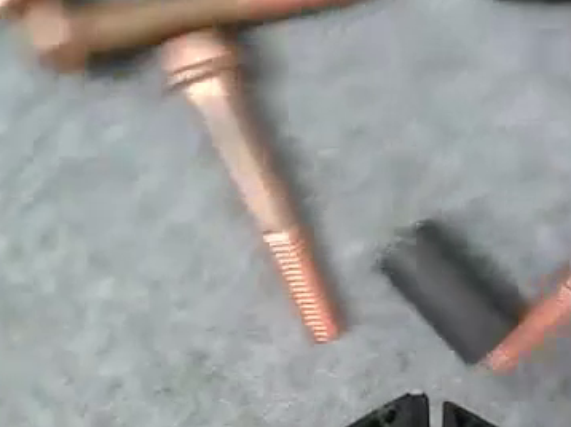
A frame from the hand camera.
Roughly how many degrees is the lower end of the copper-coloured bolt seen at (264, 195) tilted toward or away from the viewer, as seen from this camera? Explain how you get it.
Ends: lower (333, 338); upper (185, 35)
Axis, upper to lower (right, down, forward): x=0.41, y=0.91, z=0.11
Result: 5 degrees away from the viewer
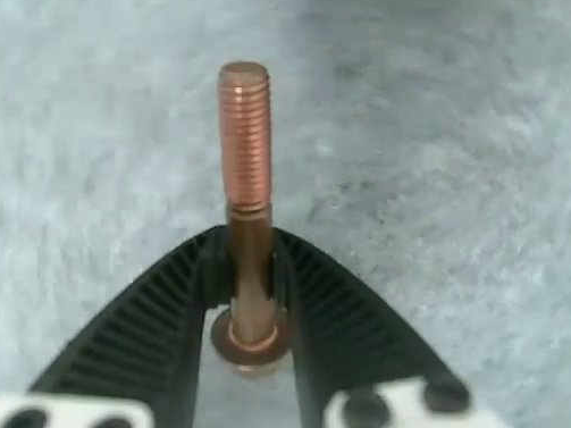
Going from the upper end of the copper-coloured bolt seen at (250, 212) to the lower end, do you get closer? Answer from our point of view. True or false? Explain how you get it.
Ends: lower (256, 374); upper (244, 62)
Axis, upper to lower (right, down, forward): x=0.00, y=0.84, z=0.54
Result: false
